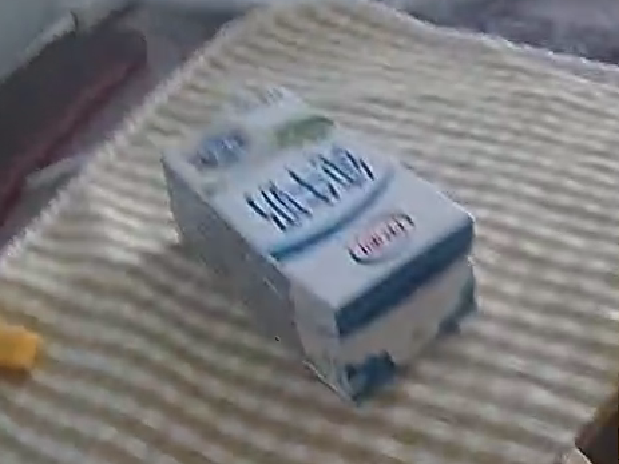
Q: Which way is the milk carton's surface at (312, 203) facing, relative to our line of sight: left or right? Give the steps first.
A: Normal (right, down, forward): [-0.16, -0.77, -0.61]
Result: Left.
